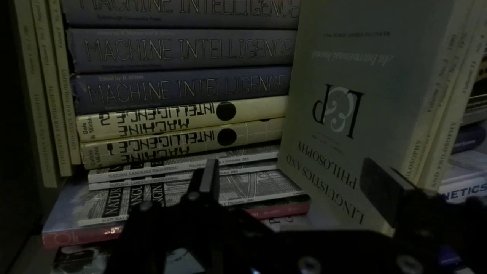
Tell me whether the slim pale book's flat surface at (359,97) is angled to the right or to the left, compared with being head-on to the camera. left
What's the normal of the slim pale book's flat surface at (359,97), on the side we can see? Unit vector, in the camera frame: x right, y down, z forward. (-0.94, 0.04, -0.34)
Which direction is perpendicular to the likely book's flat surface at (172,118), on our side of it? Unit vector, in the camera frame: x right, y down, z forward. (0.32, 0.26, -0.91)
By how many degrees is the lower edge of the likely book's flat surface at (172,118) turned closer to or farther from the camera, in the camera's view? 11° farther
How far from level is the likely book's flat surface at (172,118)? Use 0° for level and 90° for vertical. 89°
